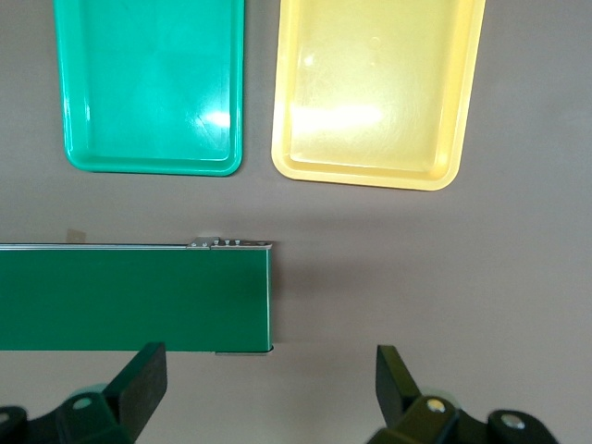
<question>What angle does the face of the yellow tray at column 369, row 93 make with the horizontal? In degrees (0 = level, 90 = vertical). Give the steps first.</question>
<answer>Normal (right, down, forward): (-0.02, 0.17, -0.98)
Up: (-0.02, 0.16, -0.99)
Result: 1 degree</answer>
